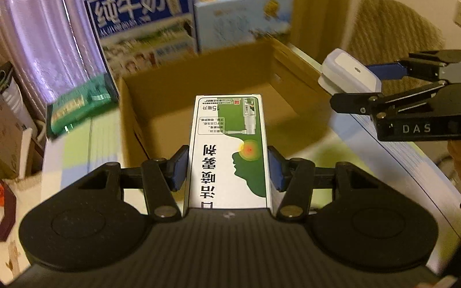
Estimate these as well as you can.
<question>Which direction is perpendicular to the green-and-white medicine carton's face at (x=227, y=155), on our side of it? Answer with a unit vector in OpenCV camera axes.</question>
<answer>(-0.01, -0.51, -0.86)</answer>
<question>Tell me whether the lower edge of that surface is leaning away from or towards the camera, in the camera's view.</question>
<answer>towards</answer>
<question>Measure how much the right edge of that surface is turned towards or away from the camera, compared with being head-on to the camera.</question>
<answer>towards by 1°</answer>
